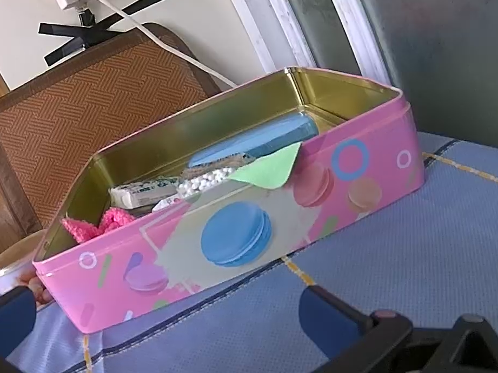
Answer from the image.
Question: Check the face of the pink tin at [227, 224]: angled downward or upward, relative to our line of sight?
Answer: down

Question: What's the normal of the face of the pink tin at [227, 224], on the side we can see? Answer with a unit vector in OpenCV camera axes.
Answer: (0.19, 0.34, -0.92)

